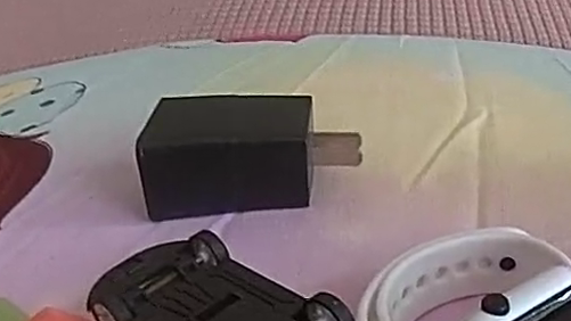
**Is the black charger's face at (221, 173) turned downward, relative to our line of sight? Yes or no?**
Yes

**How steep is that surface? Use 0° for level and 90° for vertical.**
82°

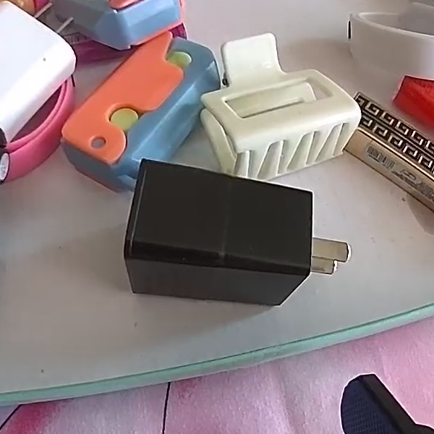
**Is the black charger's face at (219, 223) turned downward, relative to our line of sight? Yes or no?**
No

